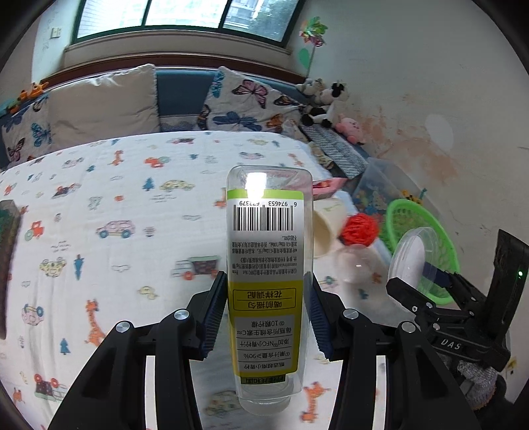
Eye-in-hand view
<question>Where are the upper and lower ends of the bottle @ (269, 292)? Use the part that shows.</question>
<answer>(270, 166) and (265, 415)</answer>
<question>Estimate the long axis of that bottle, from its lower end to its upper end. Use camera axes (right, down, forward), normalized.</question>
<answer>[0.01, -1.00, 0.08]</answer>
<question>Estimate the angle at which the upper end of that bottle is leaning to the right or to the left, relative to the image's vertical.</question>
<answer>1 degree right</answer>
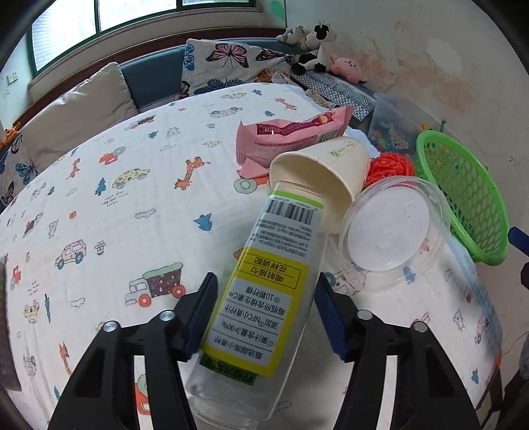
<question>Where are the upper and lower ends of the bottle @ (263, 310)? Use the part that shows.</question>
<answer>(306, 187) and (213, 425)</answer>
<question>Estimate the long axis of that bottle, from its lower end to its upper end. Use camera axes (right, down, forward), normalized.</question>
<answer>[0.34, -0.75, 0.56]</answer>
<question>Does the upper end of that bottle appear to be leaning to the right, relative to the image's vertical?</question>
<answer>yes</answer>
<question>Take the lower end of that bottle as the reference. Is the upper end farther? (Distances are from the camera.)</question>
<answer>yes</answer>
